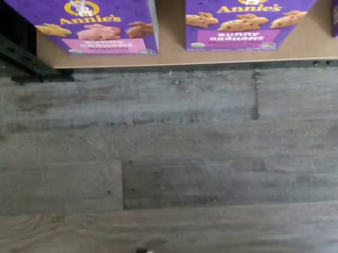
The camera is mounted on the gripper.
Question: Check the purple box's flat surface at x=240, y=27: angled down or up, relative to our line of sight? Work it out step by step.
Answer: Normal (right, down, forward): x=-0.01, y=1.00, z=-0.09
Result: down

